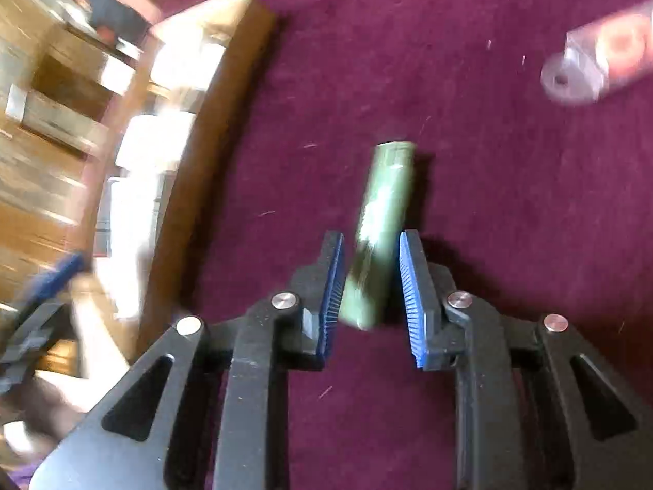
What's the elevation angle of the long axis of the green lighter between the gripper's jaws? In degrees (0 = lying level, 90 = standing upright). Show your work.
Ends: upper [398, 140]; lower [359, 330]
Axis, lower to upper (right, down, forward): x=0.23, y=-0.97, z=0.04
Up: x=-0.53, y=-0.12, z=-0.84
Result: 2°
